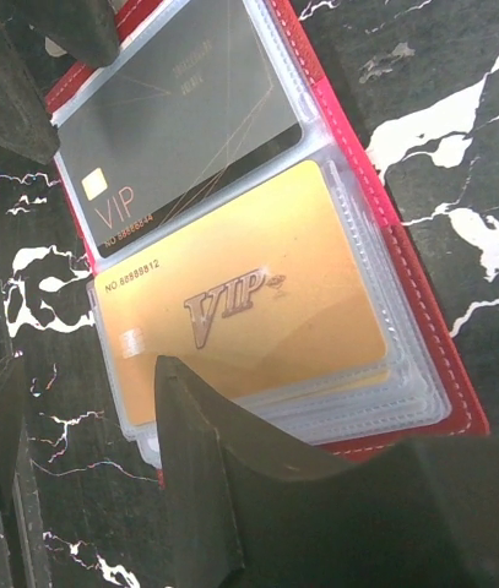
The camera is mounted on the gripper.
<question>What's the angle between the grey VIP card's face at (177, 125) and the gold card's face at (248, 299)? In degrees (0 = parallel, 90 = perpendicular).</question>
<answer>8 deg.</answer>
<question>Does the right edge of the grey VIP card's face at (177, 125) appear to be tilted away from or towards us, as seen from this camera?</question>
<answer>Towards us.</answer>
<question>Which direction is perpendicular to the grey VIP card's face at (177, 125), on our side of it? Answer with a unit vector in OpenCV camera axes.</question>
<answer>[-0.47, 0.18, -0.86]</answer>
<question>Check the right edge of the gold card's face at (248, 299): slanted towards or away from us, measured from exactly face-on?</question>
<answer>Towards us.</answer>
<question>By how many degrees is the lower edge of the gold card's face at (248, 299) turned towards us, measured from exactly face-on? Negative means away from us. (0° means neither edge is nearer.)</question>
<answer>-3</answer>
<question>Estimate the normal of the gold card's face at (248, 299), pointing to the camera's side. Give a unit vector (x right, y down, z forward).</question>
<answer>[-0.47, 0.04, -0.88]</answer>
